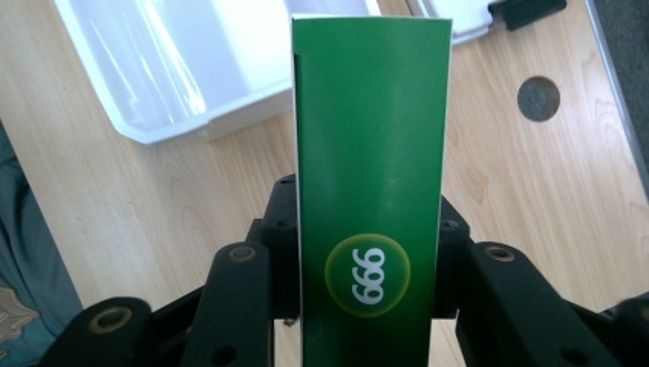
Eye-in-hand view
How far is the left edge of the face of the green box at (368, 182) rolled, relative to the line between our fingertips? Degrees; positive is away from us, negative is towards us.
1
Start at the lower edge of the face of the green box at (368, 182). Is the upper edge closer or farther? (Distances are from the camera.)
Closer.
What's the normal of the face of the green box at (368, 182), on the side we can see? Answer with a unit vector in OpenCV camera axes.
x=-0.01, y=0.23, z=-0.97
